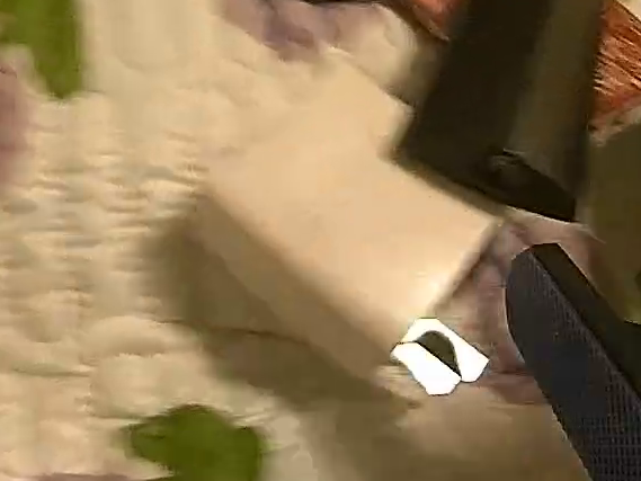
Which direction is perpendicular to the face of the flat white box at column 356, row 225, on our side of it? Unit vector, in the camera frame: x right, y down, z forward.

x=0.20, y=-0.31, z=-0.93

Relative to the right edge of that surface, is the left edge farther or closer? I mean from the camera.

Closer

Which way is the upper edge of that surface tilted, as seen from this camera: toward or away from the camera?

Away from the camera

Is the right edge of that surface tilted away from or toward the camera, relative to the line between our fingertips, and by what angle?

3° away from the camera

